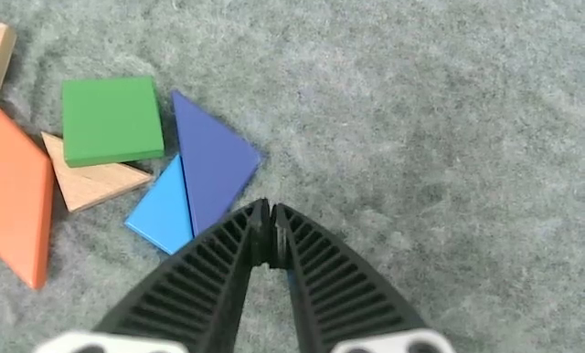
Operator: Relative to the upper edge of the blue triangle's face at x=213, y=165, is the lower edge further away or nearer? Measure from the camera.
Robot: nearer
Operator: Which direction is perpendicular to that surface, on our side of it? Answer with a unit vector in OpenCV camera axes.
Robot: x=0.18, y=-0.18, z=-0.97
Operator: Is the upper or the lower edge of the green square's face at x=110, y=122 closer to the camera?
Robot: lower
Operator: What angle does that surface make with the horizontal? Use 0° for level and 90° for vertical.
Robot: 7°
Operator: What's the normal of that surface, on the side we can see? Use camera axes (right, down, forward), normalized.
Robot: x=0.19, y=-0.29, z=-0.94
